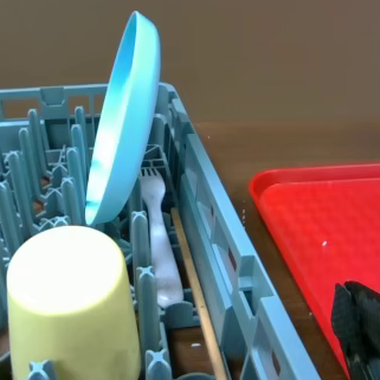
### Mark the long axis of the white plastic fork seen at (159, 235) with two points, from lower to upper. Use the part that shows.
(171, 307) and (148, 167)

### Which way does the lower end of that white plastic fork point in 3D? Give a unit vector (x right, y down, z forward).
(0.18, 0.69, -0.70)

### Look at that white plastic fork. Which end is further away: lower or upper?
the upper end

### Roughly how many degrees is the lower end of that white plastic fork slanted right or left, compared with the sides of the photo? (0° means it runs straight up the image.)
9° right

